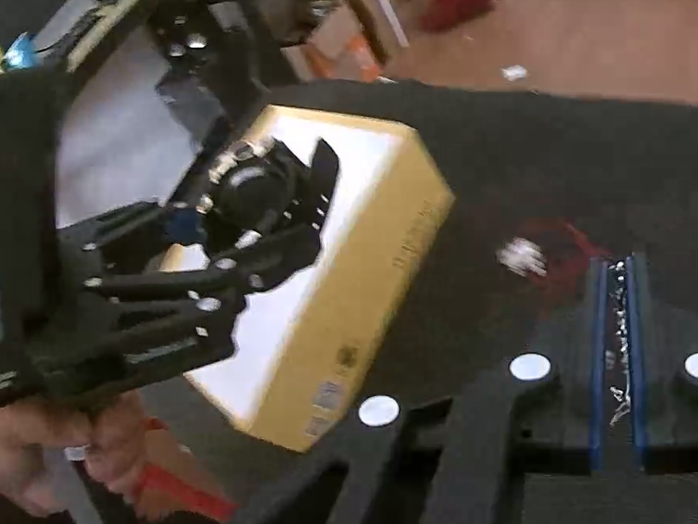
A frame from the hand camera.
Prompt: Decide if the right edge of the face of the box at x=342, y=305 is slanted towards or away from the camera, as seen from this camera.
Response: away

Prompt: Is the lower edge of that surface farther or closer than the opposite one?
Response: farther

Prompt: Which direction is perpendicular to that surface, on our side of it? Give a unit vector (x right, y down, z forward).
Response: (0.67, 0.25, -0.69)

